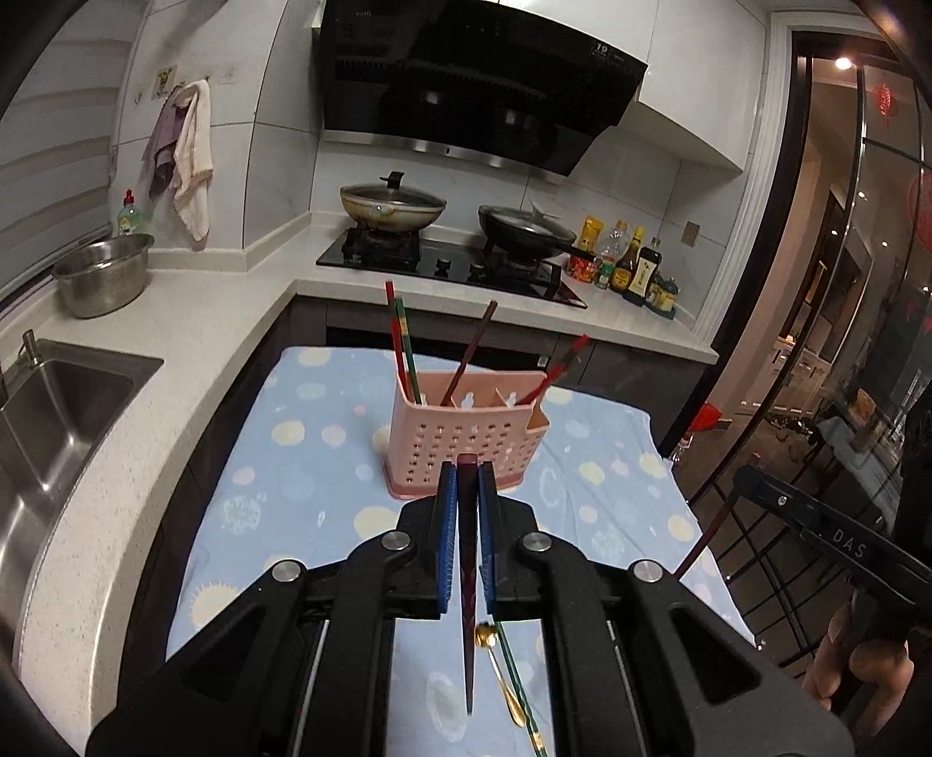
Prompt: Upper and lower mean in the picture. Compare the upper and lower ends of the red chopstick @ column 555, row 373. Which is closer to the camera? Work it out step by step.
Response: Ends: lower column 521, row 409; upper column 588, row 336
Axis, upper to lower (right, down, forward): [-0.58, 0.70, 0.41]
Result: the upper end

